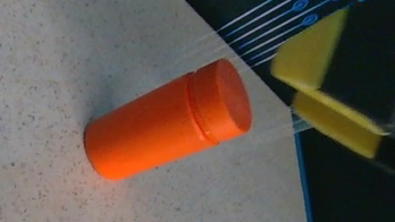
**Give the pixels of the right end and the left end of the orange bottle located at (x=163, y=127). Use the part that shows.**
(x=245, y=89) and (x=89, y=161)

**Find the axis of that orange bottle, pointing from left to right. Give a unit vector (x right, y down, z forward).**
[0.85, -0.37, -0.37]

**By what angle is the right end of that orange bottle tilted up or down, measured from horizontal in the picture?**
25 degrees up

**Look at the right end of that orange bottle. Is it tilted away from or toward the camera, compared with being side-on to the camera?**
toward

